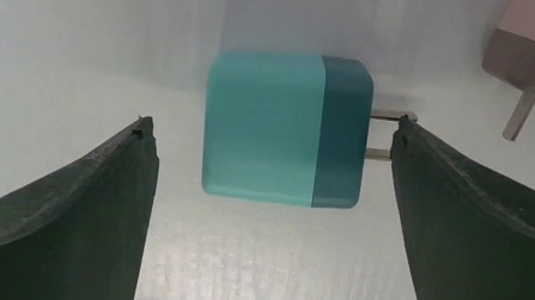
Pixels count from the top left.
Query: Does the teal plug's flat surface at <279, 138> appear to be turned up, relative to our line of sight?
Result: No.
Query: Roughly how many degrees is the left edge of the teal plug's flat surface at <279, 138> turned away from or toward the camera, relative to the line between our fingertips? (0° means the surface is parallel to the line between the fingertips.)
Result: 4 degrees away.
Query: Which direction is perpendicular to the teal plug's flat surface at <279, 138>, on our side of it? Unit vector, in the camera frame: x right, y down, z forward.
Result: (-0.09, 0.37, -0.92)
